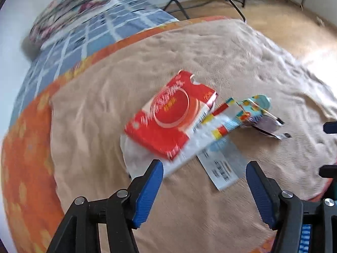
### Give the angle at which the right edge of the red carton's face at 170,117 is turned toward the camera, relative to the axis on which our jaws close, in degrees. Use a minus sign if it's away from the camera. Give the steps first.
Normal (right, down, forward): [-0.06, -0.54, -0.84]
Line between the fingertips: [0.98, 0.01, -0.21]
Result: -7

